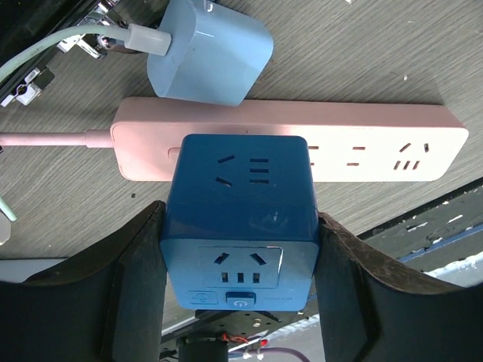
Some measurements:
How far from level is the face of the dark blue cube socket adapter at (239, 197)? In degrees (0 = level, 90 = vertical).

88 deg.

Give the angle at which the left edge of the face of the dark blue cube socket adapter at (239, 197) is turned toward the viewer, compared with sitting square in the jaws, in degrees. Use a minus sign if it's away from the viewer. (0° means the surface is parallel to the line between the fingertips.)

0

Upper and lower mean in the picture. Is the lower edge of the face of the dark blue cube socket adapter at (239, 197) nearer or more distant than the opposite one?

Nearer.

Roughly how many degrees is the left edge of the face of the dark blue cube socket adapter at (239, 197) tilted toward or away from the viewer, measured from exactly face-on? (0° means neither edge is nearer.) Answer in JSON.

{"direction": "away", "degrees": 1}

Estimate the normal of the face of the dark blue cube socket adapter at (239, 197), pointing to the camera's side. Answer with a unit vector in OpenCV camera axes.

(-0.01, -0.67, -0.74)

